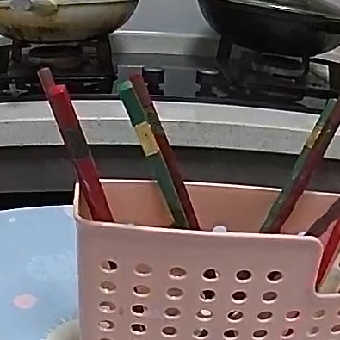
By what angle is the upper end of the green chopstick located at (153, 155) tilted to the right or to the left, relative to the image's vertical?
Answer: 22° left
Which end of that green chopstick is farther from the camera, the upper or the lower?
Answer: lower
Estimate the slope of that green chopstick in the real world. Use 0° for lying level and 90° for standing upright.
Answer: 62°
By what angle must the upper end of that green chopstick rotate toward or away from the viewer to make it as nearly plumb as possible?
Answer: turn it 21° away from the viewer
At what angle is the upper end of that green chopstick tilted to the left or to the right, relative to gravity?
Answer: 21° left
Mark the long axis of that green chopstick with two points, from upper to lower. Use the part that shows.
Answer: (122, 81) and (183, 229)
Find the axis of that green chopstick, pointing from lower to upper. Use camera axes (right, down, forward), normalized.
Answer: x=-0.27, y=-0.72, z=-0.65
